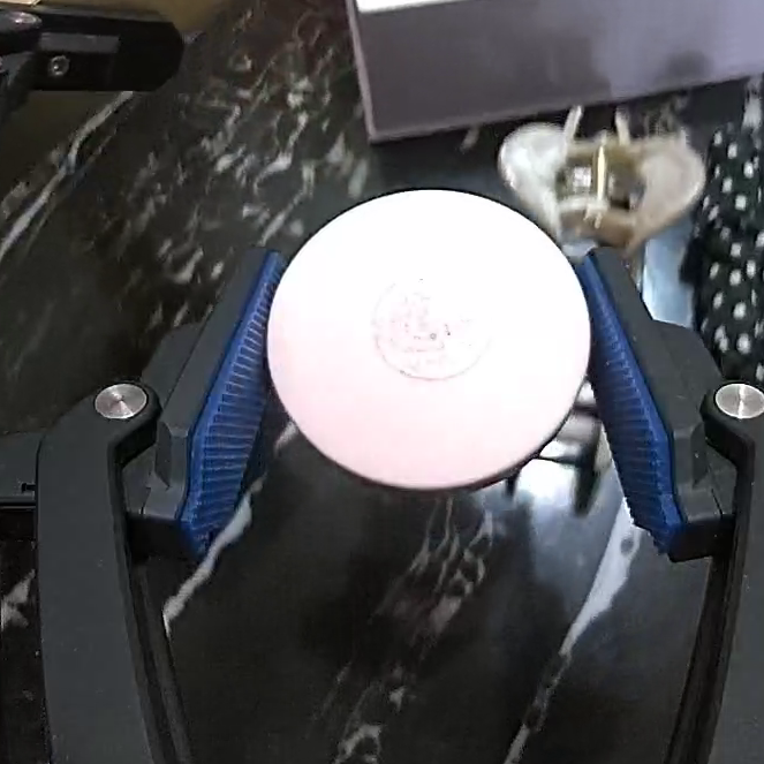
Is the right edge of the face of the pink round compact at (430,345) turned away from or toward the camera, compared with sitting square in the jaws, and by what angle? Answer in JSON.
{"direction": "toward", "degrees": 2}
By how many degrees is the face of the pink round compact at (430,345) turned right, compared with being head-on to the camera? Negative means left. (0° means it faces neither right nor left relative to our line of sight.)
-3
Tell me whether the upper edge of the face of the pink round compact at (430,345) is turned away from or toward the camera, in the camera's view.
away
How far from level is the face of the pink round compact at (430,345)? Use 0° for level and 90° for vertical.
9°
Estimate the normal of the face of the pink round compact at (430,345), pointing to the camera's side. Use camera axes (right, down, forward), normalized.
(-0.10, -0.22, -0.97)
